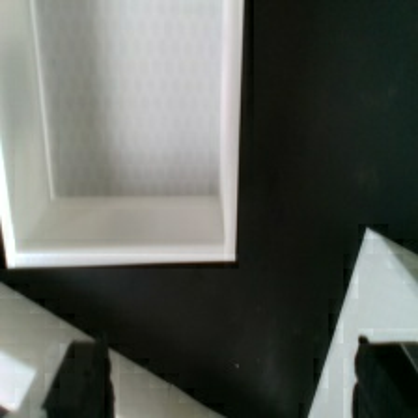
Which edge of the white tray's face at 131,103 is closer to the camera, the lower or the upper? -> upper
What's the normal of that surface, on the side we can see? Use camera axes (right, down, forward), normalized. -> x=0.06, y=0.36, z=-0.93
